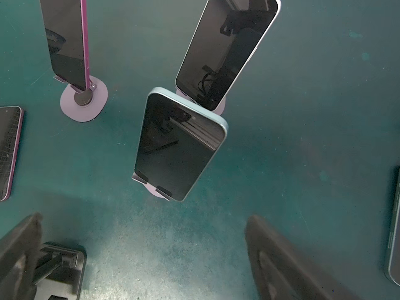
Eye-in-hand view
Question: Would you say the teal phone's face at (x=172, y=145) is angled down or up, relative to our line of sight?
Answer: Down.

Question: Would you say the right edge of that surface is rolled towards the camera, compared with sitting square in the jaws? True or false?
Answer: True.

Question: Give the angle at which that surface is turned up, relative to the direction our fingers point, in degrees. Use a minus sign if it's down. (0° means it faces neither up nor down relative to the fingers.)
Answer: -17

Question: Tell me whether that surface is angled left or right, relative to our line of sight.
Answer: Left.

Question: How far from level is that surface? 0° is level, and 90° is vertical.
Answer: 65°.

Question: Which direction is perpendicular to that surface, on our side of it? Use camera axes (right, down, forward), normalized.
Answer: [-0.30, 0.71, -0.63]

